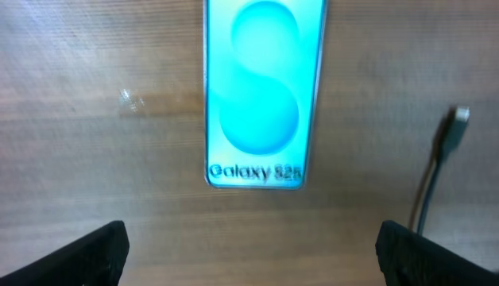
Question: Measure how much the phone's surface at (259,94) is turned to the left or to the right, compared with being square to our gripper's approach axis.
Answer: right by 3°

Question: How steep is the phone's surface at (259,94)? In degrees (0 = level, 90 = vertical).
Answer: 1°

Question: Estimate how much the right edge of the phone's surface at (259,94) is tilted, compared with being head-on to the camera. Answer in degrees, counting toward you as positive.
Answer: -4

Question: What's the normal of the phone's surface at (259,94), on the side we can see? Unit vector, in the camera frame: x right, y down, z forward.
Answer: [0.03, 0.28, -0.96]

